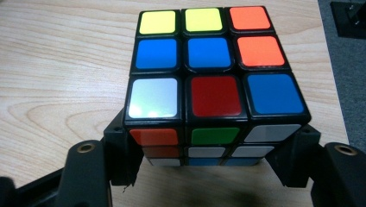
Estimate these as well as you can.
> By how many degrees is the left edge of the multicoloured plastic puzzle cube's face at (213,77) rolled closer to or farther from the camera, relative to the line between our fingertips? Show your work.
Normal (right, down, forward): [-0.05, -0.48, -0.87]
Line between the fingertips: [1.00, 0.01, 0.01]
Result: farther by 3 degrees
